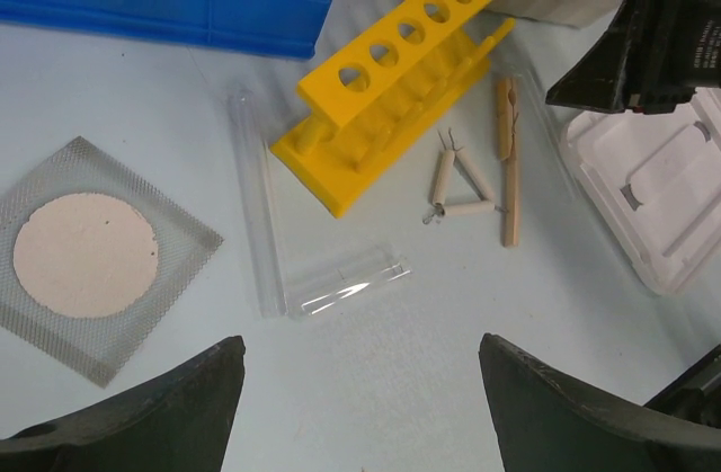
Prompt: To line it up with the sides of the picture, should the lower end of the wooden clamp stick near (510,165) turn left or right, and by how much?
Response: Turn it 3° left

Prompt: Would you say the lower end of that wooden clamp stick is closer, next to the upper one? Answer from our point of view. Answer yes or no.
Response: Yes

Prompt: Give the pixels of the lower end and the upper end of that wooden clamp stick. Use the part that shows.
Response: (514,247) and (506,77)

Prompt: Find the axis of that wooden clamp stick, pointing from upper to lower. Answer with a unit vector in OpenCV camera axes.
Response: (-0.01, 0.97, -0.22)

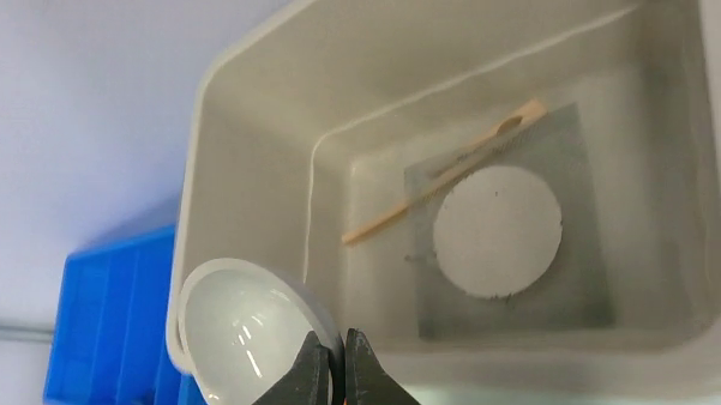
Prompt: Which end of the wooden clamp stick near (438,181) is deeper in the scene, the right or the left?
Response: Left

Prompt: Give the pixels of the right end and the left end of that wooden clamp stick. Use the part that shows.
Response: (543,104) and (347,249)

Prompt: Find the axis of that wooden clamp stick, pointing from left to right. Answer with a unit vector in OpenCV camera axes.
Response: (0.72, -0.57, -0.39)

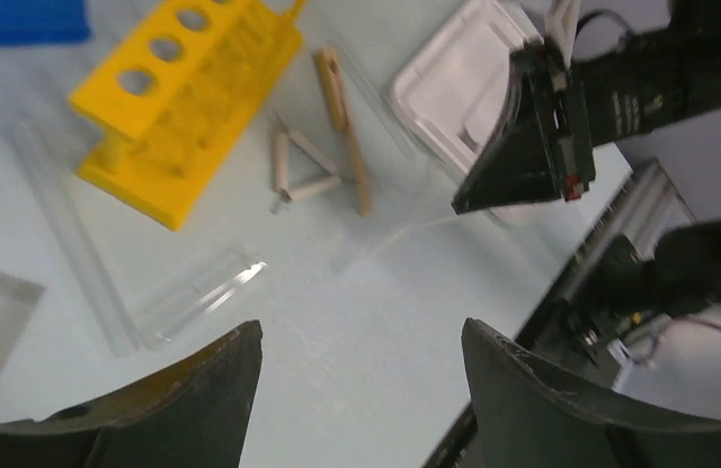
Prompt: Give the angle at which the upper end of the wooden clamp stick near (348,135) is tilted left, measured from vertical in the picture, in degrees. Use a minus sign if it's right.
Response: 17

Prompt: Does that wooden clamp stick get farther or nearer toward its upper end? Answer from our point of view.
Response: Farther

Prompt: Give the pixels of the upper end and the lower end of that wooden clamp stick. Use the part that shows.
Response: (322,49) and (371,213)

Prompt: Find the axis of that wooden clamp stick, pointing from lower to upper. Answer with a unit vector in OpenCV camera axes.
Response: (-0.28, -0.94, 0.21)

